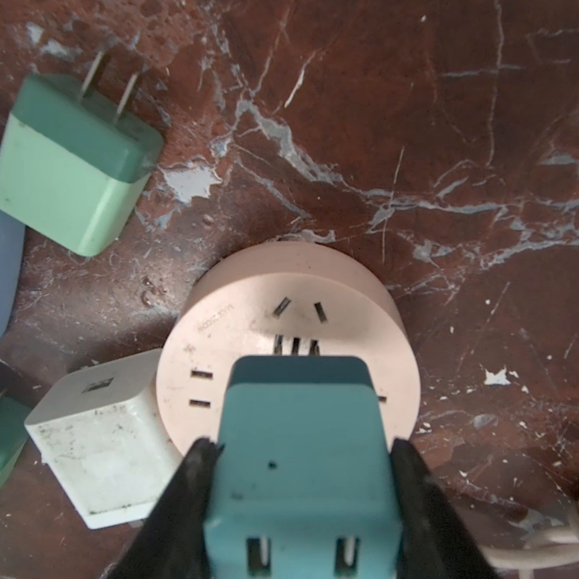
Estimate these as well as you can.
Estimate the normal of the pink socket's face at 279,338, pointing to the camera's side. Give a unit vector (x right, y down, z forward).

x=-0.04, y=0.44, z=-0.90

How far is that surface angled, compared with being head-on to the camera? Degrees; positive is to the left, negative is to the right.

4

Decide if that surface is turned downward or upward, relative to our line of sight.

Downward

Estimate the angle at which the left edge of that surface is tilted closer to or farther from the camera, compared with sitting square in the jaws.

2 deg farther from the camera

